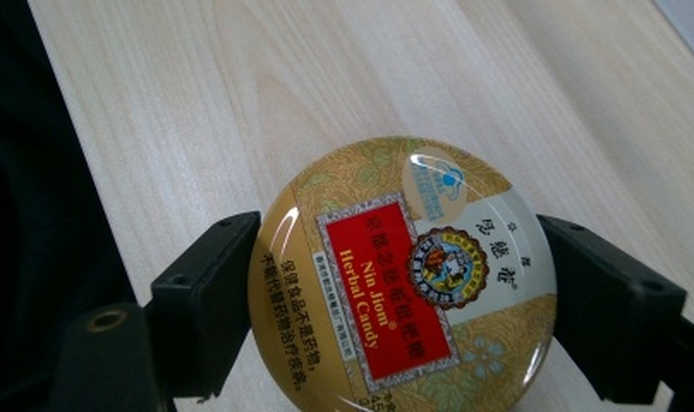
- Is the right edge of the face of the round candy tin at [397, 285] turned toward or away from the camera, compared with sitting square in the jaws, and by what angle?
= toward by 3 degrees
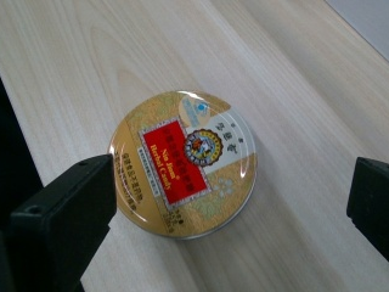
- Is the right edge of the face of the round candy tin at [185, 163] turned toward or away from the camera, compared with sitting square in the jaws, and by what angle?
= toward by 4 degrees
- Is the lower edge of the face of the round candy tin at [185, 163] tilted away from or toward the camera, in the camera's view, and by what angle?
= toward by 15 degrees
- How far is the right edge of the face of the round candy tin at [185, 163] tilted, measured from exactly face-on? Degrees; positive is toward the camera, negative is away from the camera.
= 8
